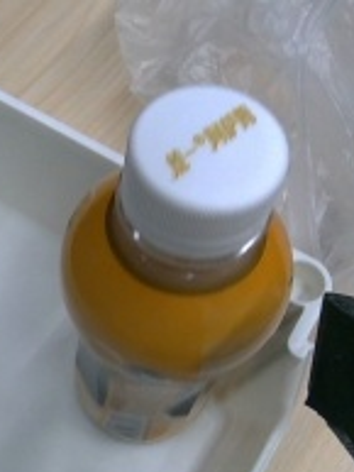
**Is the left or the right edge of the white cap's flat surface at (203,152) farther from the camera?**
Right.

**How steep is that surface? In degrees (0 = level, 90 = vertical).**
2°.

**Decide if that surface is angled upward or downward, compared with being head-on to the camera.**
Up.

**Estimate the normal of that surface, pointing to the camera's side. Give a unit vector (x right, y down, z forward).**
[0.14, -0.47, -0.87]

